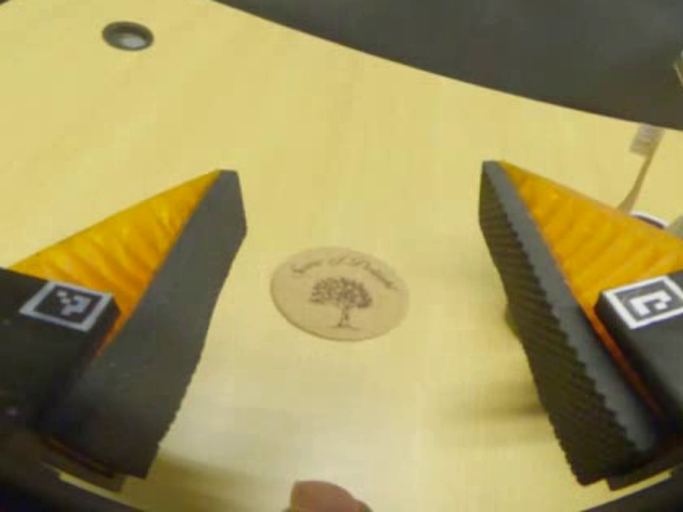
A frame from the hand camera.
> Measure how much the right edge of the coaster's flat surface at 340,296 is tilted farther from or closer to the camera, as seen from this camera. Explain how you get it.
Normal (right, down, forward): (0.31, -0.50, -0.81)
Result: 20° farther from the camera
